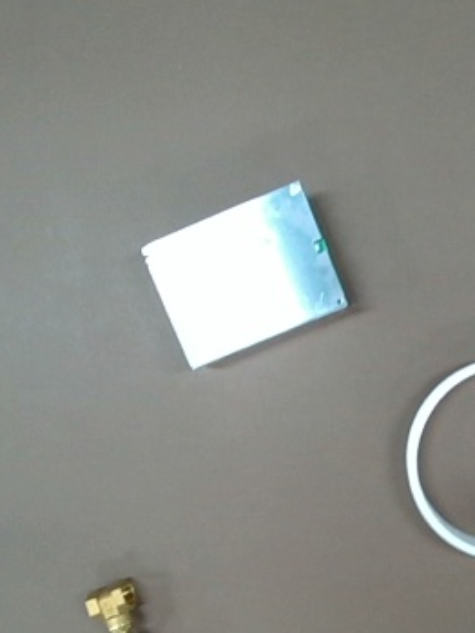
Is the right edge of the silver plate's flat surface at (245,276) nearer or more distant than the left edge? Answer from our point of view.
nearer

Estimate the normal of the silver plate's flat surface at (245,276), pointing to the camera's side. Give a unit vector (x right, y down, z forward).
[-0.20, -0.01, -0.98]

